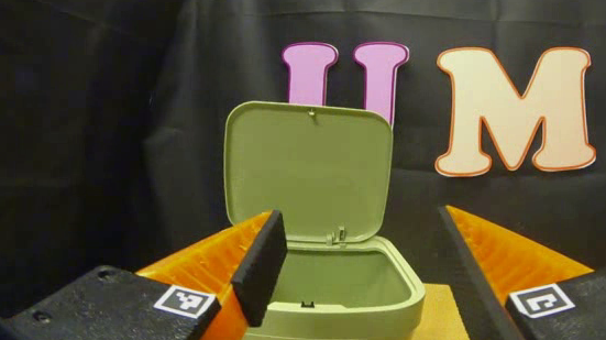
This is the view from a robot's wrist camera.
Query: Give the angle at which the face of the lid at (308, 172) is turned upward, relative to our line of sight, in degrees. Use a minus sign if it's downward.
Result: -20
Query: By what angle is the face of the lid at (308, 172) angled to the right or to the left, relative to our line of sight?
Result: 4 degrees right
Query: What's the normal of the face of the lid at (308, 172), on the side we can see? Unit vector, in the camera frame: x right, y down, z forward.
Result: (0.06, 0.34, -0.94)
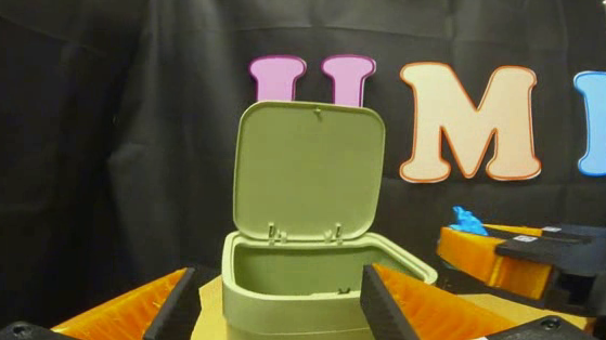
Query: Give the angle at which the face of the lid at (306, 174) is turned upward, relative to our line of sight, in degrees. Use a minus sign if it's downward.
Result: -18
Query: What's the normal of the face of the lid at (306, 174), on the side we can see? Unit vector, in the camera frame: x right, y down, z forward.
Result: (0.26, 0.28, -0.93)
